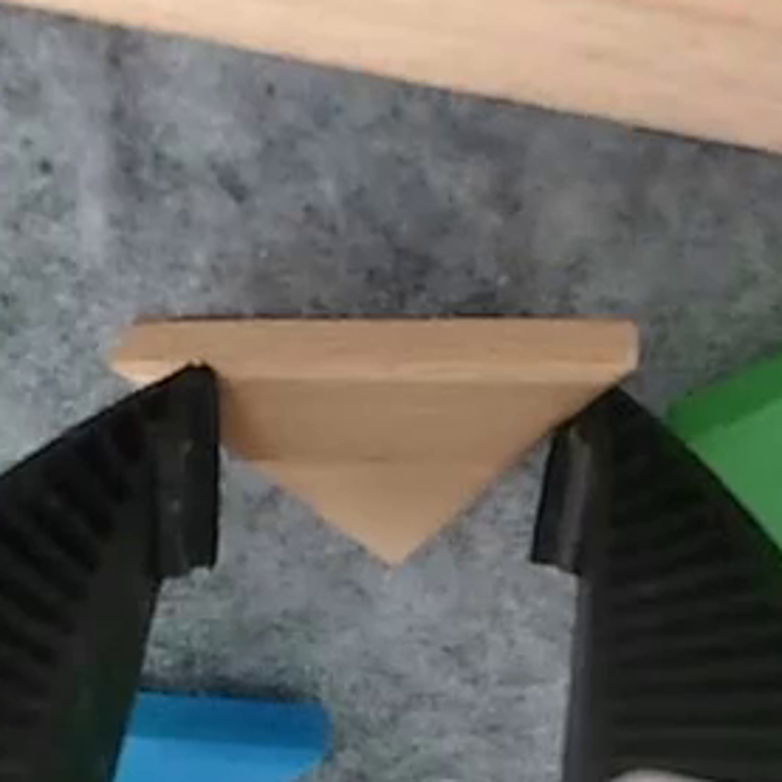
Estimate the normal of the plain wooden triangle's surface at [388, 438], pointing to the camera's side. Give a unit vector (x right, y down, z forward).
(-0.06, 0.66, -0.74)
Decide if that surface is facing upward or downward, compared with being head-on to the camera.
Downward
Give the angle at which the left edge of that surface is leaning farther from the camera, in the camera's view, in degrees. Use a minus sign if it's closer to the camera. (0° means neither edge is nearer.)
5
